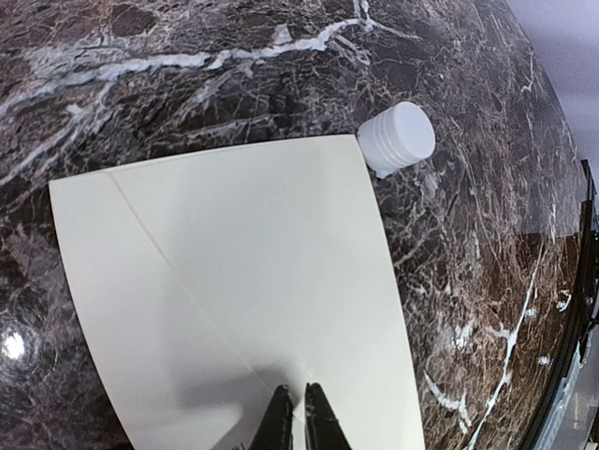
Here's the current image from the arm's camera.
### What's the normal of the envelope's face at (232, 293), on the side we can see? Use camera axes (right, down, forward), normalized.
x=0.49, y=-0.13, z=-0.86

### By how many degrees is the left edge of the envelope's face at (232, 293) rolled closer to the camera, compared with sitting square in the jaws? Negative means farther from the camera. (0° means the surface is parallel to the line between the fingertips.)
29

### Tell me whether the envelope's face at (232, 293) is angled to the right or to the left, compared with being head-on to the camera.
to the right

